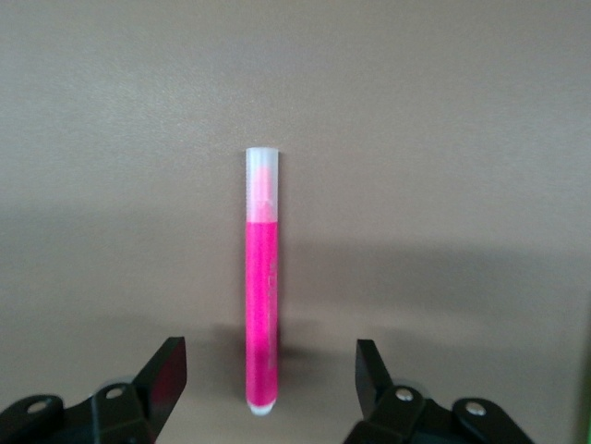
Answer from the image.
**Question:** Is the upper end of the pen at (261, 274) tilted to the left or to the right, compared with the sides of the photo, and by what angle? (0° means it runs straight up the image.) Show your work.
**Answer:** Ends: upper (261, 147); lower (262, 414)
Result: 0°

